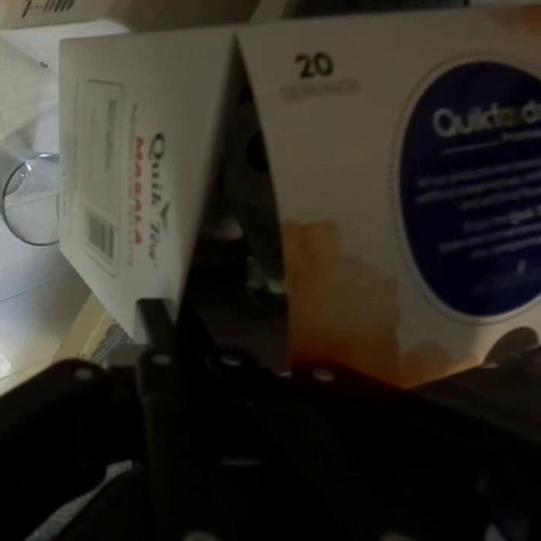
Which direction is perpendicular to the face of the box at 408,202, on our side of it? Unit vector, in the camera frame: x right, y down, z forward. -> [0.49, 0.08, -0.87]
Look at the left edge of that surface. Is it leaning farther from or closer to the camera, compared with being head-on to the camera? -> closer
